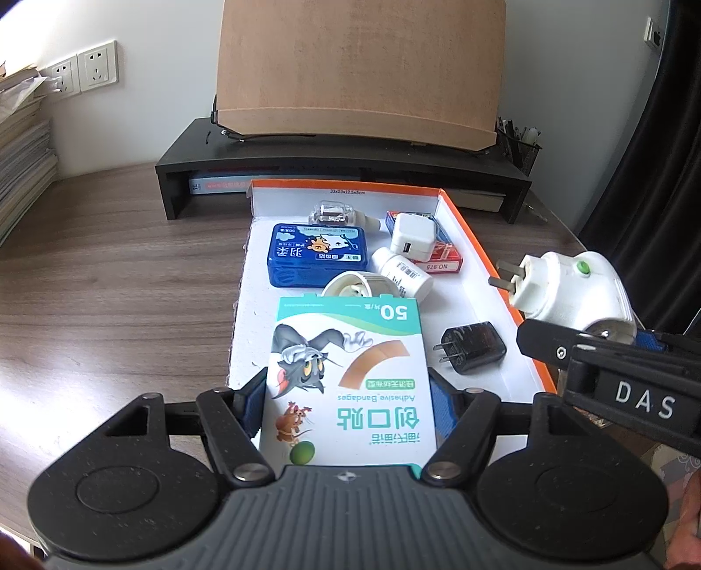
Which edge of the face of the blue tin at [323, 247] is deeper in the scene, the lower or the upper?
The upper edge.
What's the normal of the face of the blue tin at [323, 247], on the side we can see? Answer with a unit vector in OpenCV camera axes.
(0.11, -0.69, -0.72)
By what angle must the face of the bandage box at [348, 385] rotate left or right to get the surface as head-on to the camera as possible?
Turn it left by 1°.
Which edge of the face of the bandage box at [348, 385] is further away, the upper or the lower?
The upper edge.
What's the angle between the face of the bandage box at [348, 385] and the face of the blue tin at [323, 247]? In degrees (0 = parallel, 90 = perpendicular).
6°.
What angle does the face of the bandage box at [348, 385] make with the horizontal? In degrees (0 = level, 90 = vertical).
8°.
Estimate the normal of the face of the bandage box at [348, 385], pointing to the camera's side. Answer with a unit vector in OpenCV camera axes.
(0.02, -0.65, -0.76)
